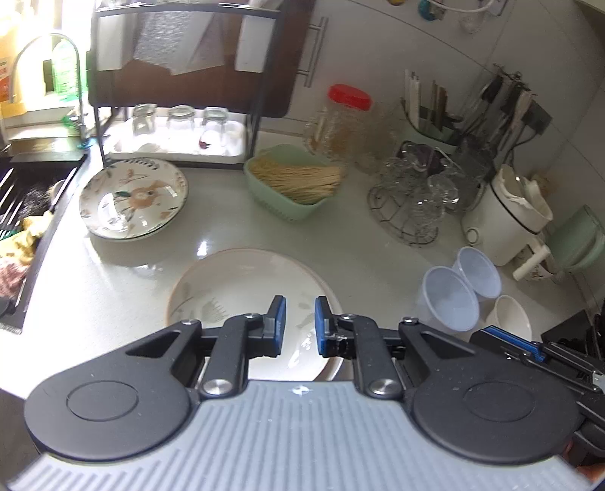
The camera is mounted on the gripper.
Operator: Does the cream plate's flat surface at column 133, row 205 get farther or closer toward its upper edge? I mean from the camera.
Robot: Farther.
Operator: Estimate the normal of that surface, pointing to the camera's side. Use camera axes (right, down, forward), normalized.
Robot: [0.26, -0.61, -0.75]
